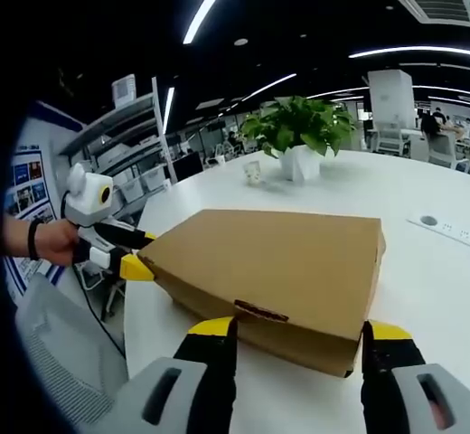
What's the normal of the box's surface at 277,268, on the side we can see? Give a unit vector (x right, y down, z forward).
[-0.28, -0.90, -0.35]
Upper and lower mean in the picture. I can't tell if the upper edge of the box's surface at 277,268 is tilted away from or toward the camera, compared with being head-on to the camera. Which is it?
Away.
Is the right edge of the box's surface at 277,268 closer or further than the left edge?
Closer.
